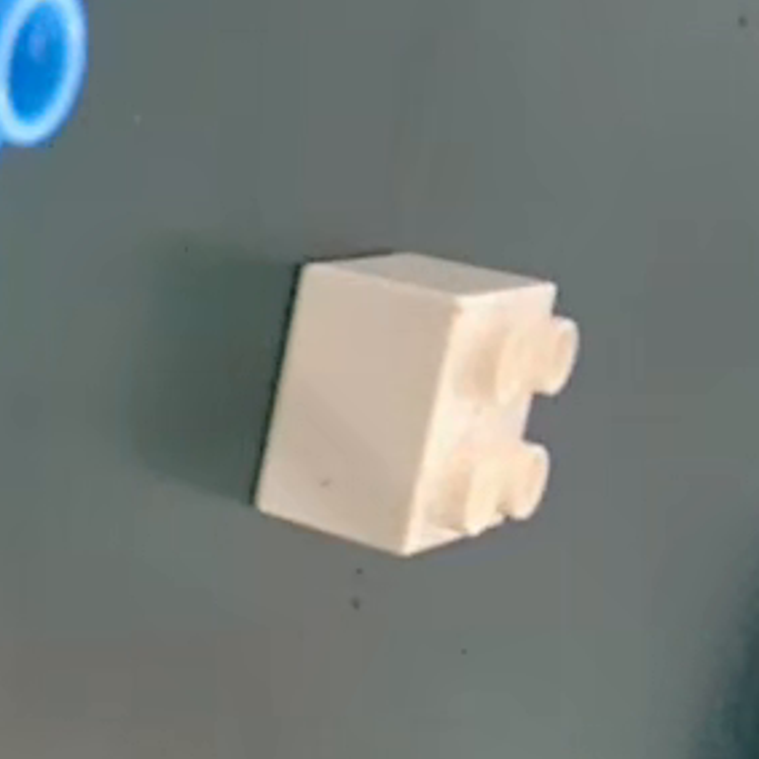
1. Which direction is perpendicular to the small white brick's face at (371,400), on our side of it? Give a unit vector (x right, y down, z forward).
x=-0.36, y=0.04, z=-0.93
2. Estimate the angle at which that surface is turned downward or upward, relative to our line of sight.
3 degrees downward
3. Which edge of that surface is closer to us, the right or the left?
The right edge
